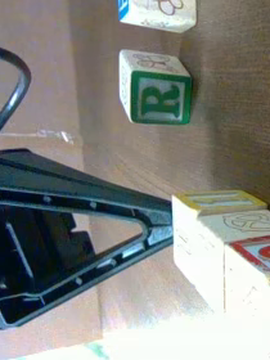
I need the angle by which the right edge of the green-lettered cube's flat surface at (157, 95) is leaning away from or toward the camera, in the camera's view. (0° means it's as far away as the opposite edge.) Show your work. Normal (right, down, forward): [0.14, 0.50, -0.85]
Result: 10 degrees away
